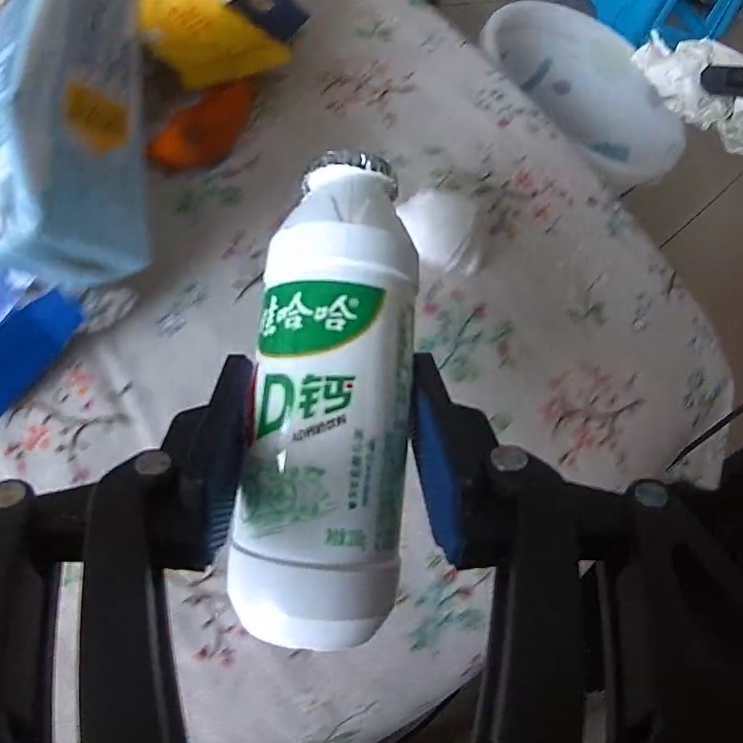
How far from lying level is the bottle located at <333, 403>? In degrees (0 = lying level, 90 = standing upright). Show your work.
Ends: upper <358, 153>; lower <304, 648>
Axis, lower to upper (right, down, forward): x=0.08, y=-0.98, z=0.16
Up: x=0.23, y=-0.23, z=-0.95
Result: 6°.

